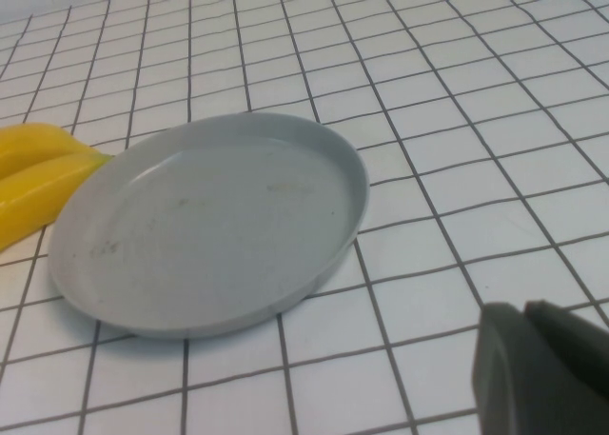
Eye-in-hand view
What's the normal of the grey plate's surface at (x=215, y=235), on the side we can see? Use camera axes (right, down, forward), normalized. (-0.17, -0.74, -0.65)
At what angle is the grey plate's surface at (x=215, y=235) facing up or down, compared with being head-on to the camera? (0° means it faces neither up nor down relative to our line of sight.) Up by 48 degrees.
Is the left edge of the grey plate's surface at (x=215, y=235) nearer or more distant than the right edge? More distant.
